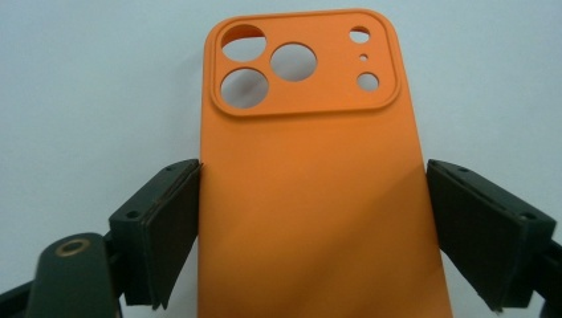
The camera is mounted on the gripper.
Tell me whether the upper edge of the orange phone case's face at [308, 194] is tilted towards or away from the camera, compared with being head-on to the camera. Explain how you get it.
Normal (right, down, forward): [-0.01, -0.27, -0.96]
Result: Away from the camera.
